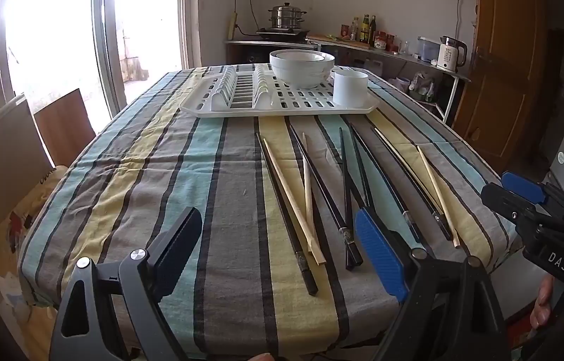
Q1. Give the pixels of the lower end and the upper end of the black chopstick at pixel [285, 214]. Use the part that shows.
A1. [314, 295] and [258, 132]

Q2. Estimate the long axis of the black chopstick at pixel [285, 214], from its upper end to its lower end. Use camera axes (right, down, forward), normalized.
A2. (0.25, 0.65, -0.71)

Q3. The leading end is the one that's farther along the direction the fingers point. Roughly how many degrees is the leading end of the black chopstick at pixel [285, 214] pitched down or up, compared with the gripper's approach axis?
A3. 19 deg up

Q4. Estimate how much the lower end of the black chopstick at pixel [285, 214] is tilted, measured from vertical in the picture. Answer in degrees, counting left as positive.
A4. -19

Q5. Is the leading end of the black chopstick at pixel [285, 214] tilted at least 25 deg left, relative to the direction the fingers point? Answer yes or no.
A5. no

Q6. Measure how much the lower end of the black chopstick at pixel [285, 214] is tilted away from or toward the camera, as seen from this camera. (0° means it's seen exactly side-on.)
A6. 44 deg toward the camera

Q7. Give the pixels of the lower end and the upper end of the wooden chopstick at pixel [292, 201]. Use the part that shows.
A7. [322, 263] and [263, 138]

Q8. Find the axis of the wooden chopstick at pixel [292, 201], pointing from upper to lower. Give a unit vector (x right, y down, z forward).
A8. (0.30, 0.65, -0.69)

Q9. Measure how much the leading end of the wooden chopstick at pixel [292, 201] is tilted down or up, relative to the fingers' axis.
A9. 19 deg up

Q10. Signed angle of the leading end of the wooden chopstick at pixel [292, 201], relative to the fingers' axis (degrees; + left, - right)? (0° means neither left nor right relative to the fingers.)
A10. 17

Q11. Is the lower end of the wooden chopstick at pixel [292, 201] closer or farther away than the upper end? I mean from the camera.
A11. closer

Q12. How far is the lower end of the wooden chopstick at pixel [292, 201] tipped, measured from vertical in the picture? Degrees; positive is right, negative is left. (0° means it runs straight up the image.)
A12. 25

